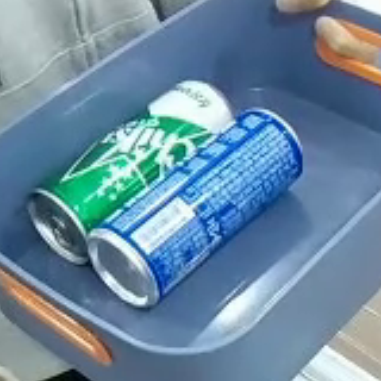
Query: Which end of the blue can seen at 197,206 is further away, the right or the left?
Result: Right
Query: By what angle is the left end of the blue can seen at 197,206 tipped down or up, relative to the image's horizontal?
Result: 39° down
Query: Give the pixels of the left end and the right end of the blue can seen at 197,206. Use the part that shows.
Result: 105,283 and 291,131
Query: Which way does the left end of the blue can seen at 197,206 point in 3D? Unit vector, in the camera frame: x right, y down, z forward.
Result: [-0.67, 0.54, -0.51]
